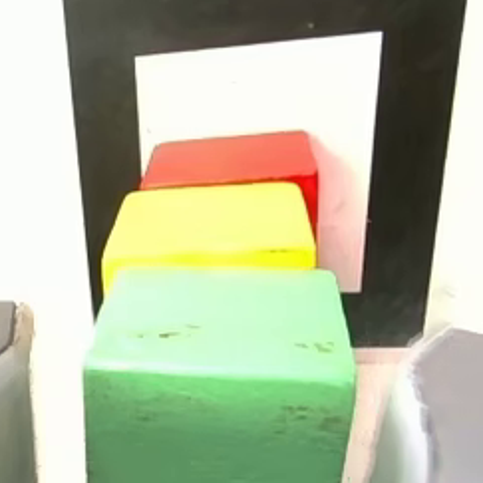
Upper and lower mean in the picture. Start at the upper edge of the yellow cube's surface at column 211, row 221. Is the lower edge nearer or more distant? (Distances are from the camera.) nearer
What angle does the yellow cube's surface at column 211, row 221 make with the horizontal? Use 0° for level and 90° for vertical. 88°
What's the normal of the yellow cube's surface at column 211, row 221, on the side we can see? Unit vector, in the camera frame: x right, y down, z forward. (-0.02, -0.93, -0.37)
